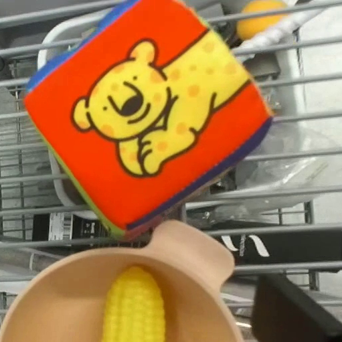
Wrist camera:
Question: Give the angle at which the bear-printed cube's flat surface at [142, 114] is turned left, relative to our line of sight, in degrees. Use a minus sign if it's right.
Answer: -1

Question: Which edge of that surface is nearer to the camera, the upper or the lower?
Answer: the lower edge

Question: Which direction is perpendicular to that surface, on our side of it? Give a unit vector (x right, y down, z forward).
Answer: [0.08, -0.16, -0.98]

